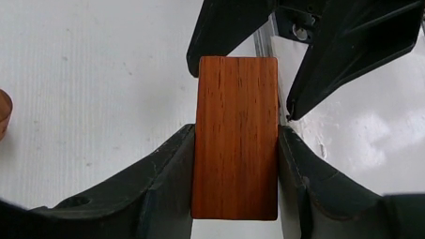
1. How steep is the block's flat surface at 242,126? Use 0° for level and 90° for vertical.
38°
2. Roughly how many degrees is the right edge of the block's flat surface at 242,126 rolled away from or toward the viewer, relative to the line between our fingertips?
Toward by 1°
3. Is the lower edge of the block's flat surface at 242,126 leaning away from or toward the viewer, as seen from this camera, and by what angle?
Toward by 14°
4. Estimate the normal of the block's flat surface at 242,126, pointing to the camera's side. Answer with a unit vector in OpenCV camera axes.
x=-0.13, y=-0.25, z=-0.96
